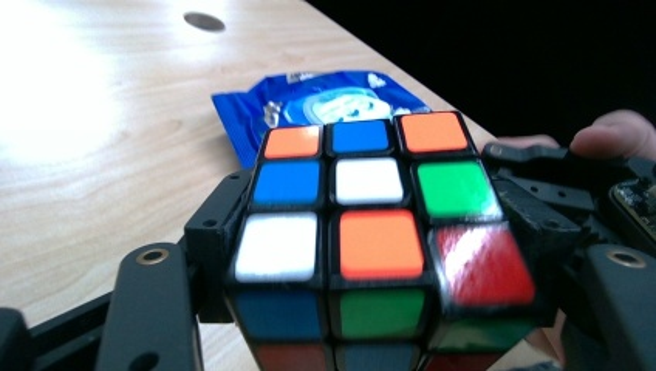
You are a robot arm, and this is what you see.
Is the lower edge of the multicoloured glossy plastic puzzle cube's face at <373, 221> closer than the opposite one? yep
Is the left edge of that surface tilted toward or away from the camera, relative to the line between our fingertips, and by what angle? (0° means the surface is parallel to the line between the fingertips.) away by 4°
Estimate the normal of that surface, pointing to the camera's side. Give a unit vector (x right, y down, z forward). x=-0.06, y=-0.67, z=-0.74
